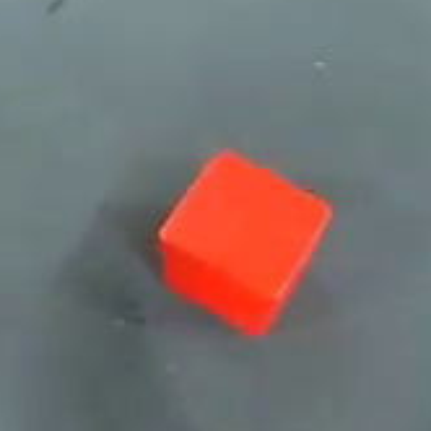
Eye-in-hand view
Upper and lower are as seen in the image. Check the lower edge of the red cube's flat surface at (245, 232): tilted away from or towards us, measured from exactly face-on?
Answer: towards us
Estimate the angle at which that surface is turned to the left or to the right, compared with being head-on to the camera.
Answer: 5 degrees to the right
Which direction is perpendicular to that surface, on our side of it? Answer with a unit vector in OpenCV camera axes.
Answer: x=0.03, y=-0.48, z=-0.88
